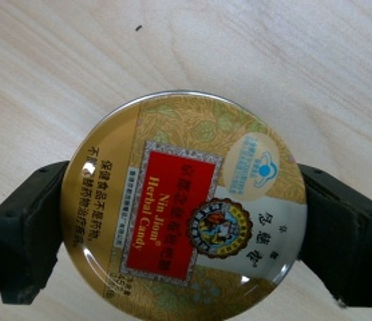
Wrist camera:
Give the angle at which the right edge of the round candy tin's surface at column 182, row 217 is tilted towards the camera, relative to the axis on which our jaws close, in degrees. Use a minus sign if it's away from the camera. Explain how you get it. Normal (right, down, forward): [0.09, 0.17, -0.98]
Line between the fingertips: [0.99, 0.01, 0.13]
Result: 2
